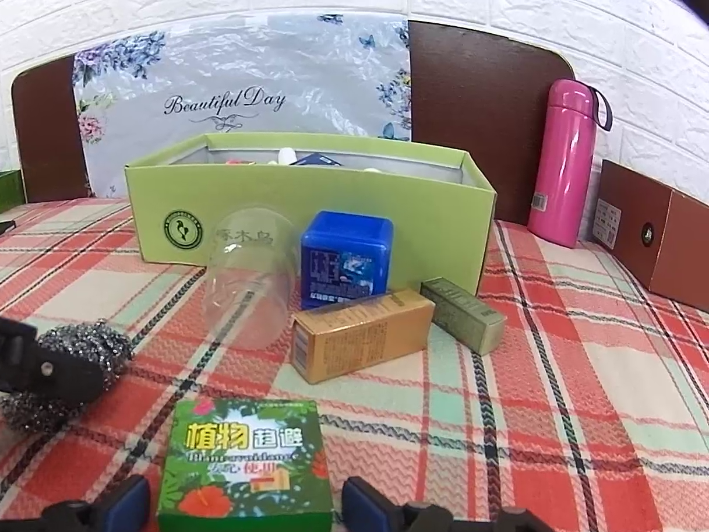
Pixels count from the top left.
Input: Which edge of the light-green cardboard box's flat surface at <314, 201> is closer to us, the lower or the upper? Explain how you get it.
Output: Normal (right, down, forward): [-0.13, 0.42, -0.90]
Result: upper
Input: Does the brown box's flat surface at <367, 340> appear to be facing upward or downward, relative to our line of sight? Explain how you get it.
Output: Normal (right, down, forward): [0.58, 0.28, -0.76]
Result: down
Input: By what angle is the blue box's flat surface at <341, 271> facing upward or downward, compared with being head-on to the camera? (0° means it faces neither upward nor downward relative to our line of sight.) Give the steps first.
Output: Normal (right, down, forward): [-0.14, 0.36, -0.92]
Result: down by 22 deg
